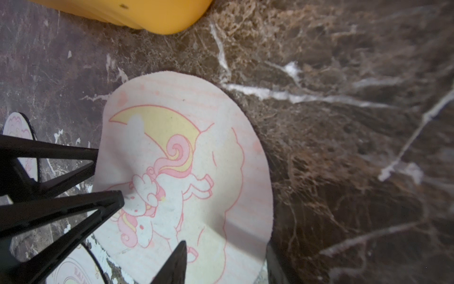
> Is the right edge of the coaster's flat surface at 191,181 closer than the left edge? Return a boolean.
true
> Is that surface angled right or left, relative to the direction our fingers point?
left
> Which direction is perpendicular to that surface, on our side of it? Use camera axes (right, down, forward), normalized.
(-0.39, 0.04, -0.92)
